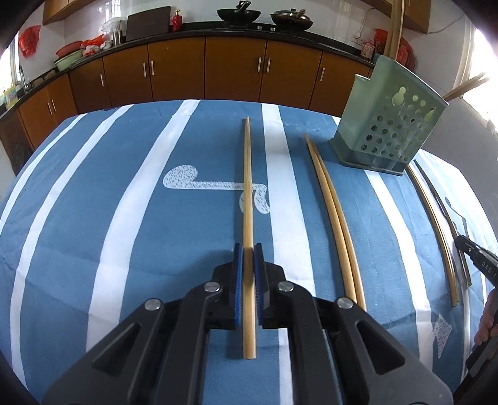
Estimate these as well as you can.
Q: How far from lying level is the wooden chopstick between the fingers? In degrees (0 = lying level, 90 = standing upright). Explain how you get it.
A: Ends: upper <247, 117>; lower <249, 359>
Axis, lower to upper (right, down, forward): [-0.01, -0.77, 0.63]
Up: [0.11, -0.62, -0.78]
Result: 1 deg
